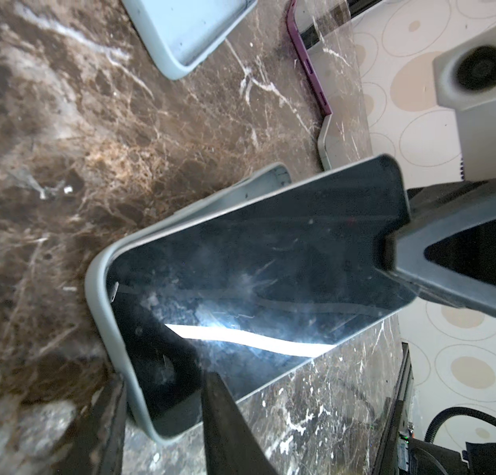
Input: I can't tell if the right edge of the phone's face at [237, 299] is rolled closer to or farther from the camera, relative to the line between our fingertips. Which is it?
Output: Farther from the camera
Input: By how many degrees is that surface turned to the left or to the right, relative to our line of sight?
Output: 33° to the right
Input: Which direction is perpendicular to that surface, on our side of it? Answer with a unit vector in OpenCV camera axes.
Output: [0.57, 0.00, -0.82]
